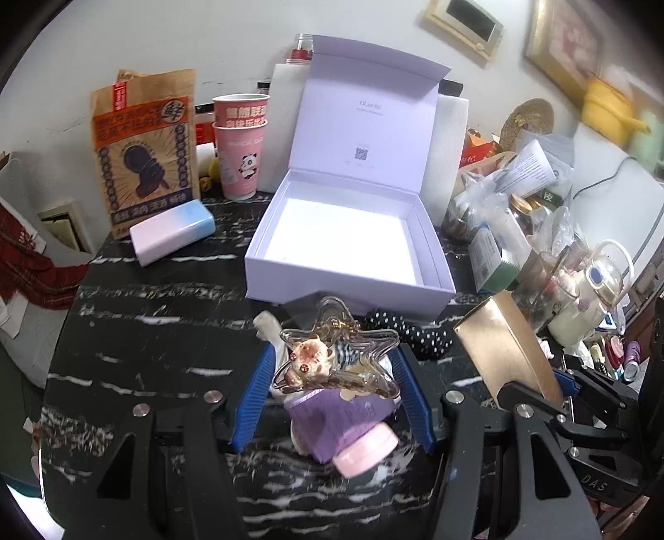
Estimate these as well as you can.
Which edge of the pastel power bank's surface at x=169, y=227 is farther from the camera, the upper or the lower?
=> the upper edge
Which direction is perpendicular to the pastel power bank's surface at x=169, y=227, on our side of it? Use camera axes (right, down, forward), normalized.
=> [0.19, -0.67, -0.71]
